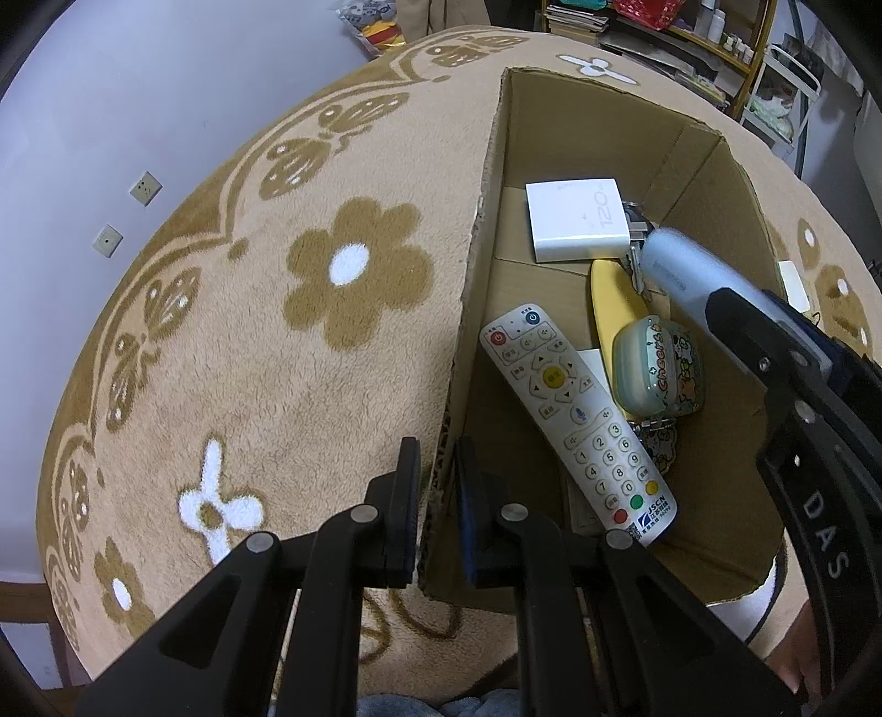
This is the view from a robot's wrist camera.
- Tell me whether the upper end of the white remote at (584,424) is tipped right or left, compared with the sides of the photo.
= Left
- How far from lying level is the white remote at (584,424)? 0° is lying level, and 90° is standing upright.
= 4°
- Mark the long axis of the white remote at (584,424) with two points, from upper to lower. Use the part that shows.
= (503,311) and (655,541)
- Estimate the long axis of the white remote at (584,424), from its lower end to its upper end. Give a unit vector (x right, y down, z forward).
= (-0.51, -0.79, 0.33)
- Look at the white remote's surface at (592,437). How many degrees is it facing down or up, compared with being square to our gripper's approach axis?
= 36° up
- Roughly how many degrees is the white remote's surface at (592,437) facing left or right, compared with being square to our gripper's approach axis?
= 6° left
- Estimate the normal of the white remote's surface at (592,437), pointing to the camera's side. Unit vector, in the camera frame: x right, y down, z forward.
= (-0.06, -0.36, -0.93)
